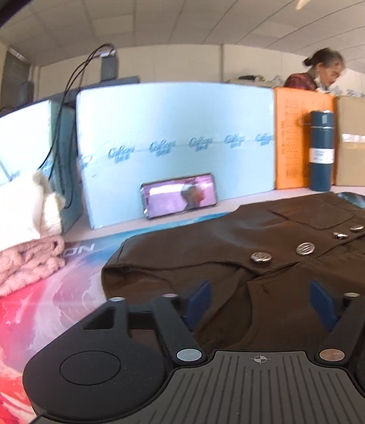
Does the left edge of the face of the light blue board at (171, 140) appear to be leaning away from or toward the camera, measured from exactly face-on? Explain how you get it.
Normal (right, down, forward): [0.33, 0.22, -0.92]
Result: toward
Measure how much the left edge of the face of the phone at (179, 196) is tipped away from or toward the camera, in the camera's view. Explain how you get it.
Normal (right, down, forward): [0.25, -0.06, -0.97]
Result: toward by 14 degrees
